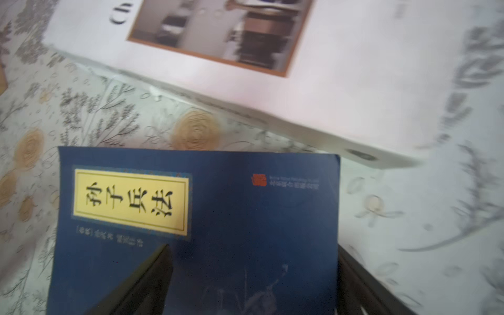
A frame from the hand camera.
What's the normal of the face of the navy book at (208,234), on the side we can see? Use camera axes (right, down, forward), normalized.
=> x=-0.26, y=-0.04, z=-0.97
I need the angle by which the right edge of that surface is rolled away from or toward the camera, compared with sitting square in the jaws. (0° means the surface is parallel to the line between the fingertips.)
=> toward the camera by 16 degrees
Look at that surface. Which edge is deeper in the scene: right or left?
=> the left edge
